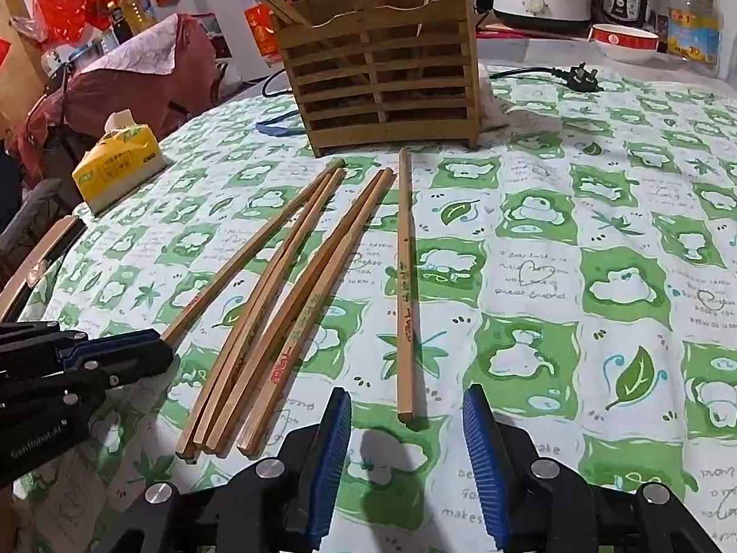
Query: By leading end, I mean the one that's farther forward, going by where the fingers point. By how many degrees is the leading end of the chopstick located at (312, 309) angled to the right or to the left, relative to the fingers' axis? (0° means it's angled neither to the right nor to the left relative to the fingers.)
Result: right by 19°
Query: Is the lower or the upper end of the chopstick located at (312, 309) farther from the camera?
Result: upper
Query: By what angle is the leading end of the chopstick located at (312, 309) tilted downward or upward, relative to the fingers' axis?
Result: up by 36°
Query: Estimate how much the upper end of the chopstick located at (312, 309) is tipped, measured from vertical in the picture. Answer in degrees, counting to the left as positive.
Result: -28
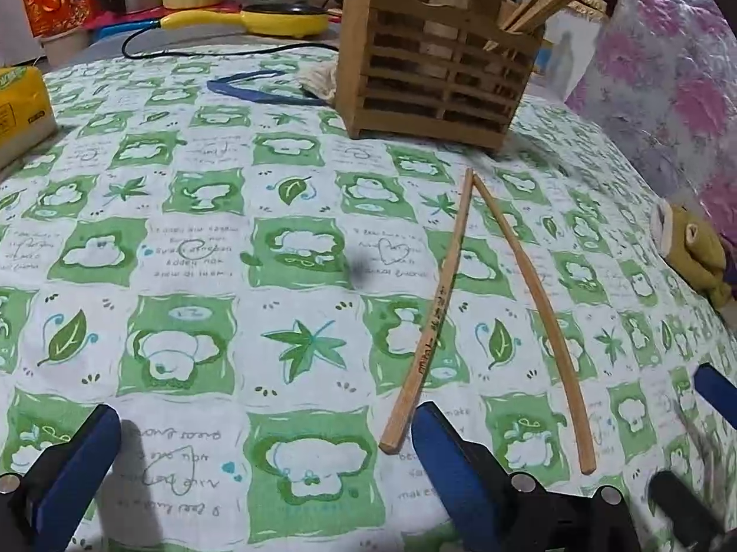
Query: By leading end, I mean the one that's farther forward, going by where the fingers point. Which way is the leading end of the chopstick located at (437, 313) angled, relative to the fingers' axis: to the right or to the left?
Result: right
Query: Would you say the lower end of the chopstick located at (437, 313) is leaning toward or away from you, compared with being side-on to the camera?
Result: toward
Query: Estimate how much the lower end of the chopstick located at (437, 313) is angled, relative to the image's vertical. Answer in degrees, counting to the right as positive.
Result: -17
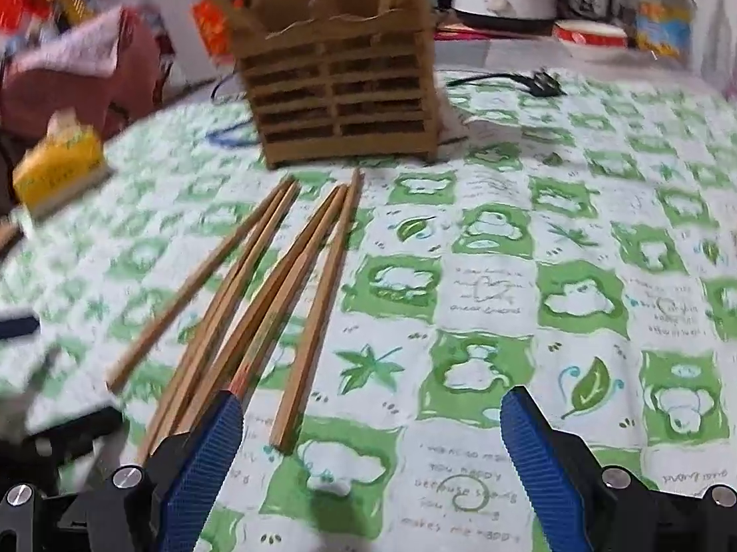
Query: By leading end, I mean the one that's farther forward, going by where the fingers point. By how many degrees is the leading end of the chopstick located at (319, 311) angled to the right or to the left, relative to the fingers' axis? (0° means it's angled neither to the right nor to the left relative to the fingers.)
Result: right by 9°
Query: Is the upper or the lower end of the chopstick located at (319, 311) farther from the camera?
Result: upper
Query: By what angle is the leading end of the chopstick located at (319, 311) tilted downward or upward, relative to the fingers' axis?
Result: up by 29°
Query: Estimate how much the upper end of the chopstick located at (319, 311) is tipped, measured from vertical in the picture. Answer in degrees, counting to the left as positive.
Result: -17
